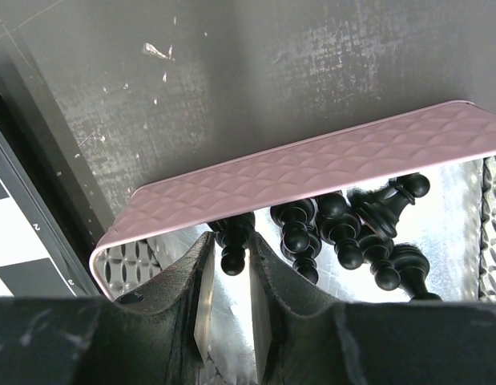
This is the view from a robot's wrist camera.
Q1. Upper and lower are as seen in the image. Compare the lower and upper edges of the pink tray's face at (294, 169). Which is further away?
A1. Upper.

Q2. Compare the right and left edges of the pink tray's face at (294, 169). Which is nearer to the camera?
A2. Right.

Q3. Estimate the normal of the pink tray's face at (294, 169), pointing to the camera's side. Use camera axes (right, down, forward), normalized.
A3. (-0.29, -0.85, -0.44)

